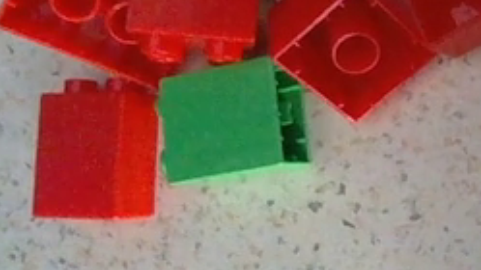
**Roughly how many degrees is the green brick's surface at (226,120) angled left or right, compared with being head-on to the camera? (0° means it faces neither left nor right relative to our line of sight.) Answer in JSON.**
{"direction": "left", "degrees": 38}

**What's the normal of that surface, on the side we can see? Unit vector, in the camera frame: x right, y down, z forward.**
(-0.60, -0.03, -0.80)

